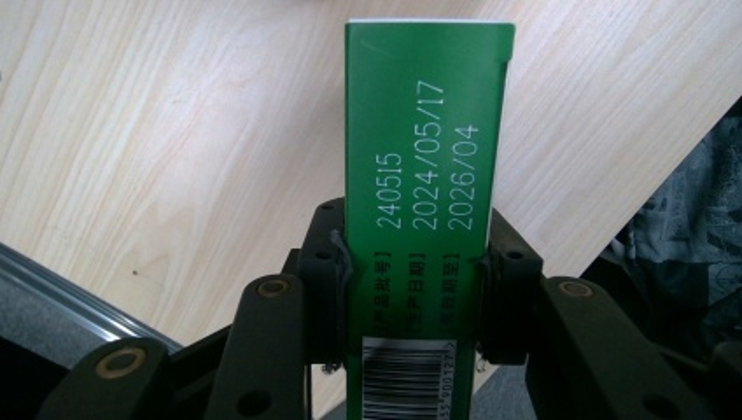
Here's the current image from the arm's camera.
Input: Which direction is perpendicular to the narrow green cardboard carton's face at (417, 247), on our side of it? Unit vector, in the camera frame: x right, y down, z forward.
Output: x=-0.05, y=0.26, z=-0.97
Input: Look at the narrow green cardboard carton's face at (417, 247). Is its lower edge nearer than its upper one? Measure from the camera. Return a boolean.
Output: False
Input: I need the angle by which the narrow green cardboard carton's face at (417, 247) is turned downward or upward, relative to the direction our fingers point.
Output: 3° up
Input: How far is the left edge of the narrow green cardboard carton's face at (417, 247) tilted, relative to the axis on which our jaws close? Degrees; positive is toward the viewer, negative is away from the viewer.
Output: -3
